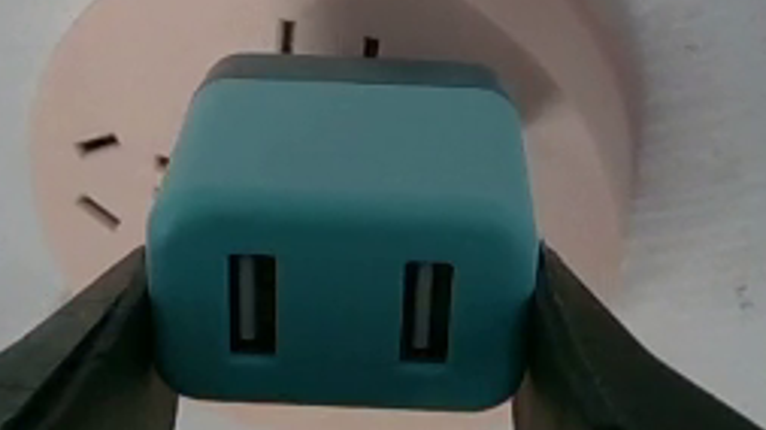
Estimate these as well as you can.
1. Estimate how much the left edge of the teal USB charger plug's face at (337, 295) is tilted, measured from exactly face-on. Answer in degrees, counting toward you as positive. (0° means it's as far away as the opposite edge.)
-5
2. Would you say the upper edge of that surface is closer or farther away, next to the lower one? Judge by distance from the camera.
closer
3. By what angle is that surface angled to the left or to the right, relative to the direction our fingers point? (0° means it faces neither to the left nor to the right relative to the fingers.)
left by 2 degrees
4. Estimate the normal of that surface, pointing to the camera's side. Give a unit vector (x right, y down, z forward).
[-0.04, 0.39, -0.92]
